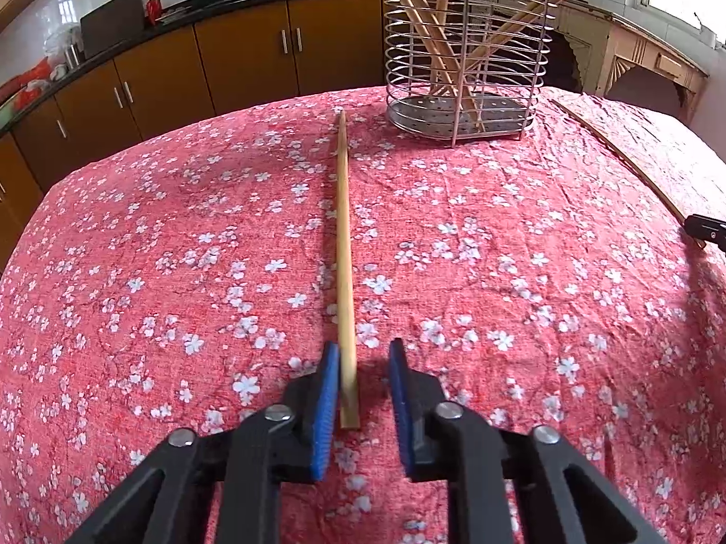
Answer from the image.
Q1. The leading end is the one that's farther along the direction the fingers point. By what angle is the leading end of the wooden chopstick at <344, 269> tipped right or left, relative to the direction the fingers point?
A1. 4° left

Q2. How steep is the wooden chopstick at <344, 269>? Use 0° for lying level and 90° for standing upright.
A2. 0°

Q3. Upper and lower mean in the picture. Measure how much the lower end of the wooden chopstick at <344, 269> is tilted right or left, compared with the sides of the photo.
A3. 2° right

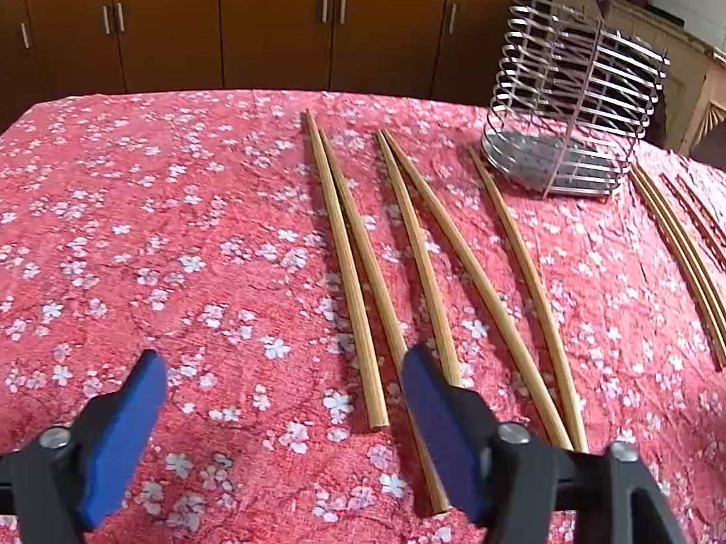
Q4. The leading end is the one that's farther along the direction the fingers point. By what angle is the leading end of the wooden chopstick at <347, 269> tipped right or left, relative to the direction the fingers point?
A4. 4° left

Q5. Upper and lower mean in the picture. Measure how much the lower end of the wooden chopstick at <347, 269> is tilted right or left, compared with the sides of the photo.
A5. 13° right

